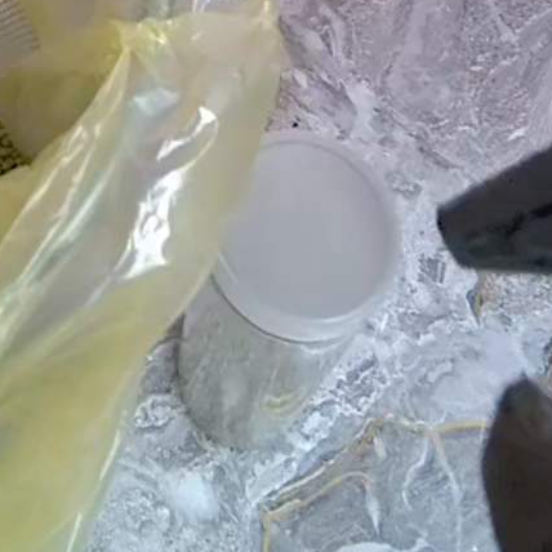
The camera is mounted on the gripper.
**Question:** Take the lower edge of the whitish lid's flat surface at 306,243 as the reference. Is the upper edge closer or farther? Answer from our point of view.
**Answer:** Farther.

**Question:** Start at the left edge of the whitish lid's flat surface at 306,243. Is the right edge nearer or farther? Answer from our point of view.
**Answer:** Farther.

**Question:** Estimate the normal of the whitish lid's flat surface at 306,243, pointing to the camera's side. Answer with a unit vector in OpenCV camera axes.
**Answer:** [0.13, -0.31, -0.94]

